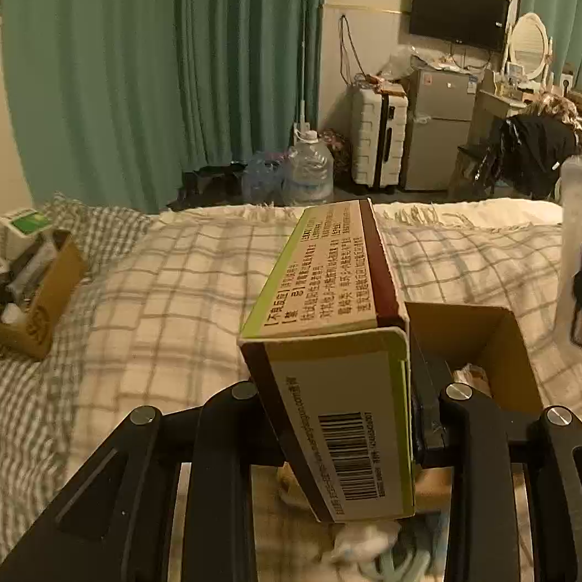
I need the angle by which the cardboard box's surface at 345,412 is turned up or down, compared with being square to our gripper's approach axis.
Down by 3 degrees
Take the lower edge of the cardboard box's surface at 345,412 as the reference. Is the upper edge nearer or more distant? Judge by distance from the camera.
Nearer
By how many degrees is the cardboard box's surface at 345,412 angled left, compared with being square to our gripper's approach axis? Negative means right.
2
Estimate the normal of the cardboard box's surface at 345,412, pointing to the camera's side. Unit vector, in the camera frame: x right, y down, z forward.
(-0.18, 0.44, -0.88)
